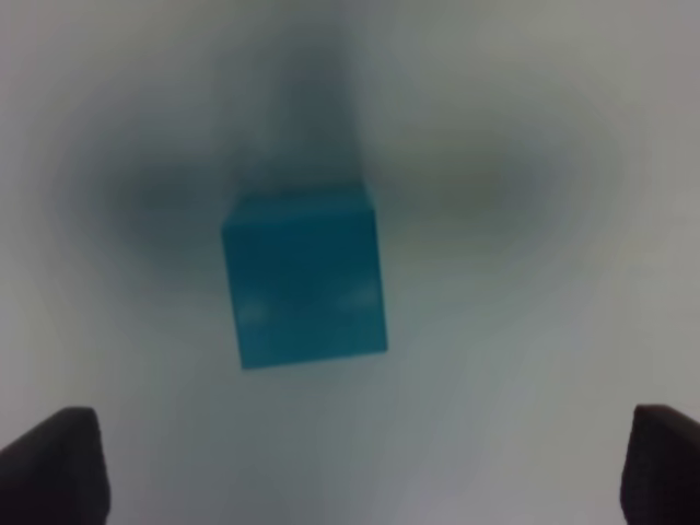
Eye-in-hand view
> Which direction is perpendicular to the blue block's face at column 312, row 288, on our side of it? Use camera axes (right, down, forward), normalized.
[0.03, 0.23, -0.97]
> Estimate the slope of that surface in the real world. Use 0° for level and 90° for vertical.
1 deg
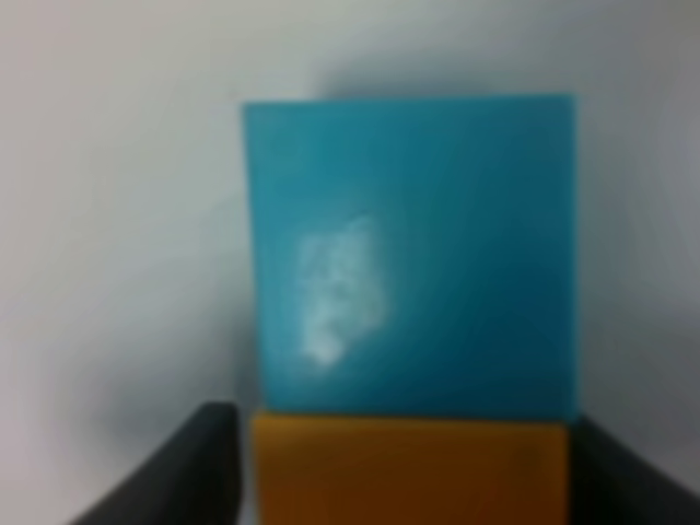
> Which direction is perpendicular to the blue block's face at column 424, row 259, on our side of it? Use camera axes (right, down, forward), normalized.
[-0.11, 0.15, -0.98]
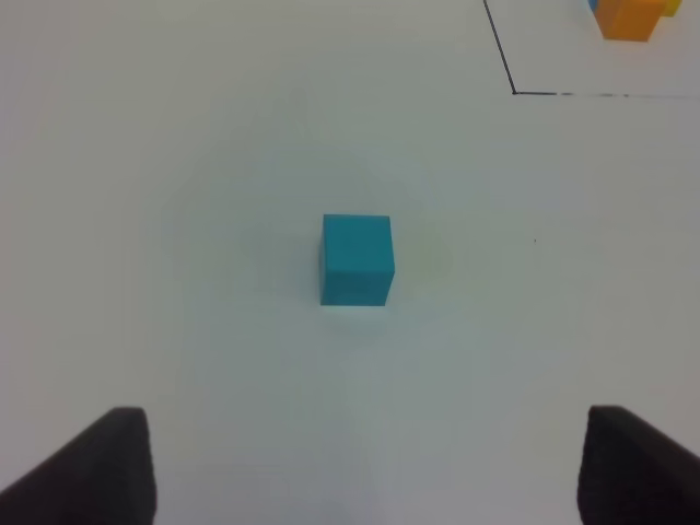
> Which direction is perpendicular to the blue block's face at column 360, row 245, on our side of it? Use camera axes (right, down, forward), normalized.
[0.10, -0.57, -0.81]
